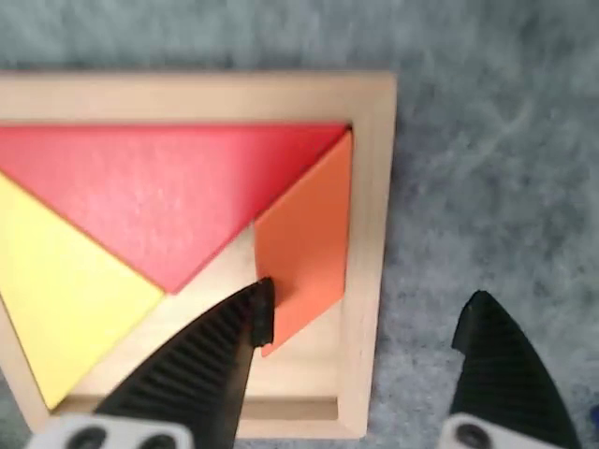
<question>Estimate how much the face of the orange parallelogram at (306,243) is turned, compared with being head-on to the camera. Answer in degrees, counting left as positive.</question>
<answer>0</answer>
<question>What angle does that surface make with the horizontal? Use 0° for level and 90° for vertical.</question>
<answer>2 degrees</answer>
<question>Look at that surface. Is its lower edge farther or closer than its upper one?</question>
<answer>Farther</answer>
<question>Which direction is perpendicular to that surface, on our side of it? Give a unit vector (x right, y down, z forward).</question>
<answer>[-0.02, 0.48, -0.88]</answer>
